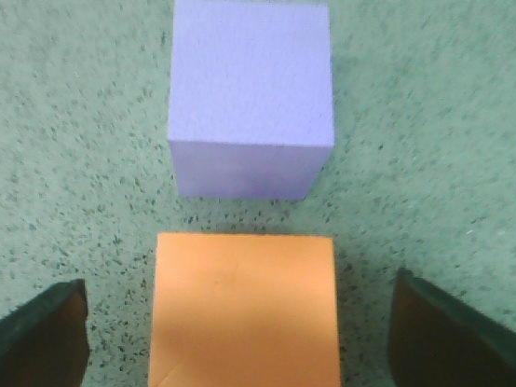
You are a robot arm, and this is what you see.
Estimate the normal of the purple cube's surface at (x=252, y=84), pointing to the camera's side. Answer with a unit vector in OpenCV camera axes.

x=0.07, y=-0.31, z=-0.95

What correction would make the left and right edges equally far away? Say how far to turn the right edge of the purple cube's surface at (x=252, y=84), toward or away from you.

turn it toward me by 4°

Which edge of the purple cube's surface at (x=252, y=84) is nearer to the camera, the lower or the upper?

lower

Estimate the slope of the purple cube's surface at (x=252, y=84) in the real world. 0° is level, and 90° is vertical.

1°

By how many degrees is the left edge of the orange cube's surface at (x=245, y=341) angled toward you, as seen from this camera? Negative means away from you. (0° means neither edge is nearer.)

2

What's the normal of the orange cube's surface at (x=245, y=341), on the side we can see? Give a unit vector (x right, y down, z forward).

x=0.06, y=-0.34, z=-0.94

